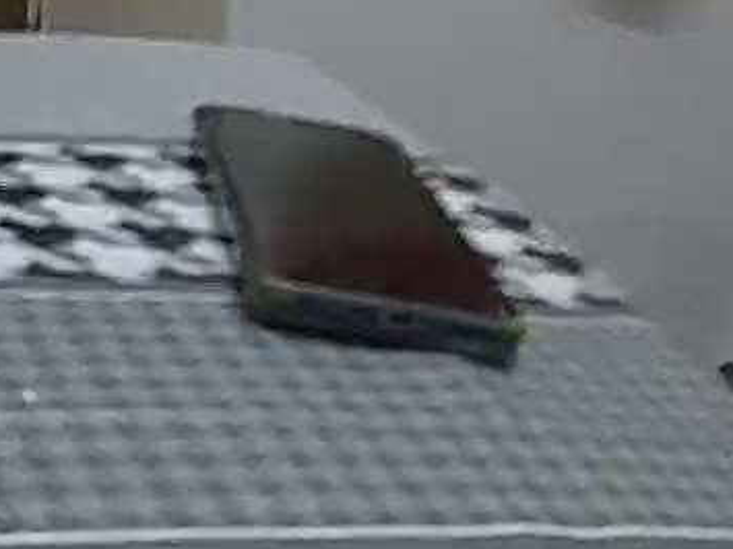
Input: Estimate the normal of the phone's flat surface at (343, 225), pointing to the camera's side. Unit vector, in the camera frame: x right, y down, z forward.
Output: [0.21, -0.91, -0.36]
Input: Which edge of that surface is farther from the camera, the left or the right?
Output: the right edge
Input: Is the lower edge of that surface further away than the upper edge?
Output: nope
